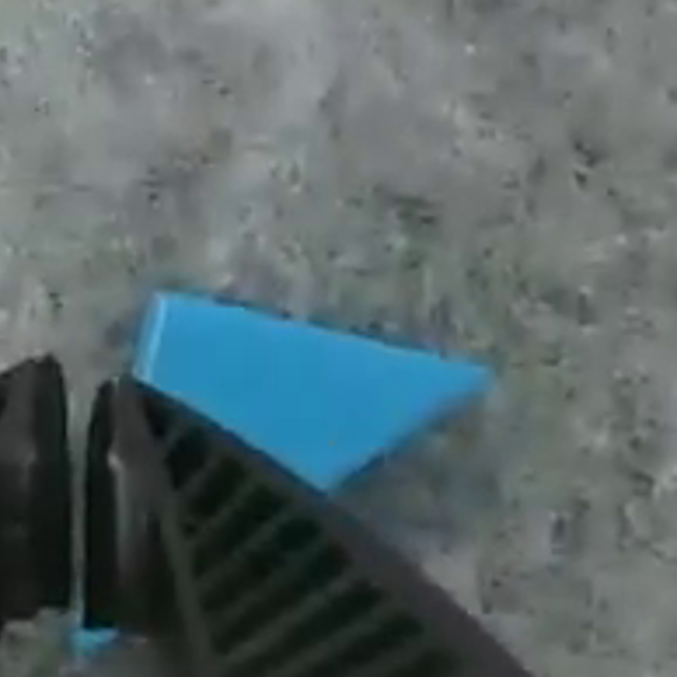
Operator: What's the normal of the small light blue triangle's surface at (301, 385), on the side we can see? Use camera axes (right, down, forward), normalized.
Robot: x=0.27, y=-0.13, z=-0.95
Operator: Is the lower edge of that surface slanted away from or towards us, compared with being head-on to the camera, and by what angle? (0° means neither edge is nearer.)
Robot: towards by 6 degrees
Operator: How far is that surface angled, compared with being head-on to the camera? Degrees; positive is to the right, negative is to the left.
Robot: 14
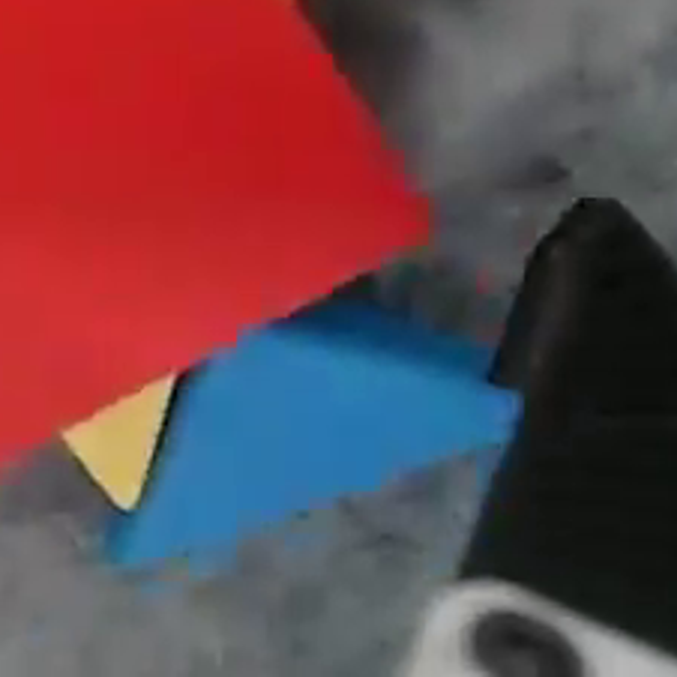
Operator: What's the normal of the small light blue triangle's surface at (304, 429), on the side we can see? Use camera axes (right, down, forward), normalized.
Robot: x=0.21, y=0.61, z=-0.77
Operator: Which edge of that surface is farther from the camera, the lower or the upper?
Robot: lower
